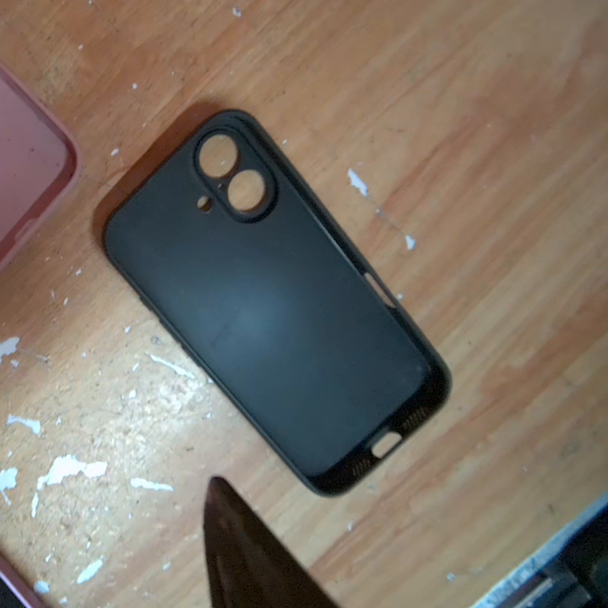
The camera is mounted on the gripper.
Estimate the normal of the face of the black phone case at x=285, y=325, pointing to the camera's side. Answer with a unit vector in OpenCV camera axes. (0.54, 0.16, -0.82)
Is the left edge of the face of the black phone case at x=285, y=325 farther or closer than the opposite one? Closer.
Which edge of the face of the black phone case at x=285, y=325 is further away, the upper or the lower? Lower.
